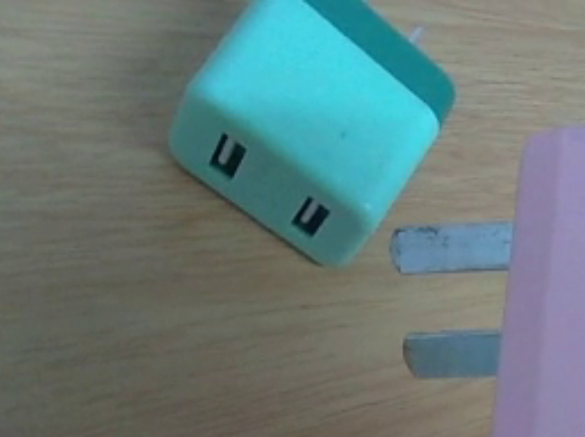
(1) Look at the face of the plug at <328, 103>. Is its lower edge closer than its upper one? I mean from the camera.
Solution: yes
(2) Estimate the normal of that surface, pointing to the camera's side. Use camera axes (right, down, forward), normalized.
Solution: (0.30, -0.44, -0.85)
